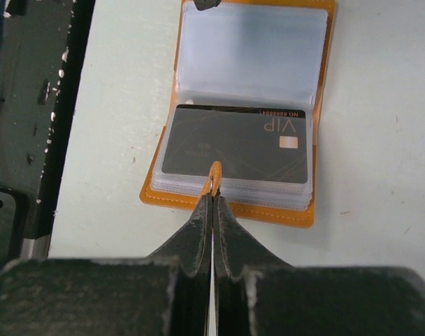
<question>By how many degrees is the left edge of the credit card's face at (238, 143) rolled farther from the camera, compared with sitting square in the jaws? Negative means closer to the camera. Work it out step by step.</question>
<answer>Normal (right, down, forward): x=-0.09, y=-0.48, z=-0.87
Line between the fingertips: x=1.00, y=0.00, z=-0.01
Result: 5</answer>
